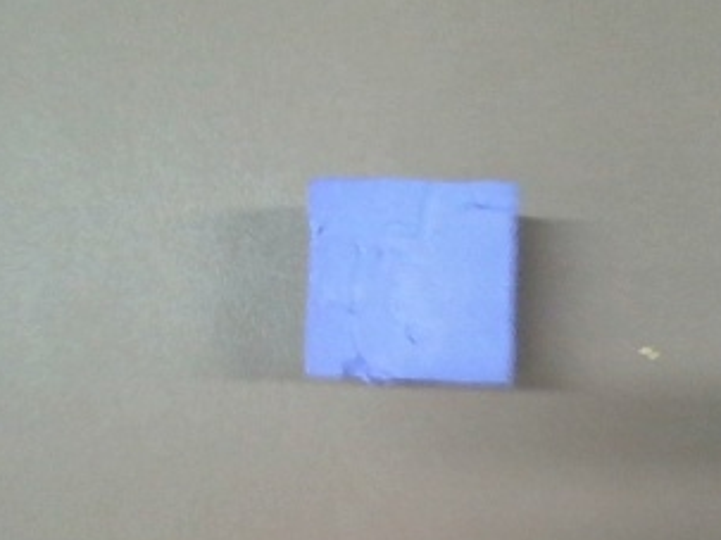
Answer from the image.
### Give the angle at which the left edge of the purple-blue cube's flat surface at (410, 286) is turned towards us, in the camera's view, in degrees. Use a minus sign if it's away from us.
-5

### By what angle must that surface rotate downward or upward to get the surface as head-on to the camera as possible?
Turn it 7° down

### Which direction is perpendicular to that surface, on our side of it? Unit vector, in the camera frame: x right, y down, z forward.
[-0.14, -0.13, -0.98]

